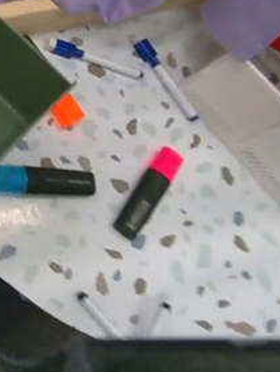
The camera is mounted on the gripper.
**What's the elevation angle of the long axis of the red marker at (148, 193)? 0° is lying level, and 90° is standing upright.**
3 degrees

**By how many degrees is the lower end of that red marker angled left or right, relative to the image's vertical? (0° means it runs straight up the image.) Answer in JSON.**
{"direction": "left", "degrees": 32}

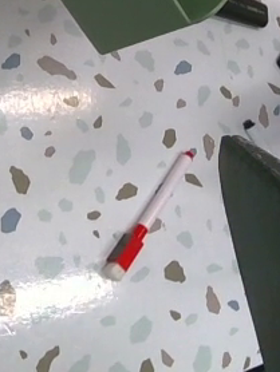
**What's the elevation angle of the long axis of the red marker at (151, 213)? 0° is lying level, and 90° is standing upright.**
4 degrees

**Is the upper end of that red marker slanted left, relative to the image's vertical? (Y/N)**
N

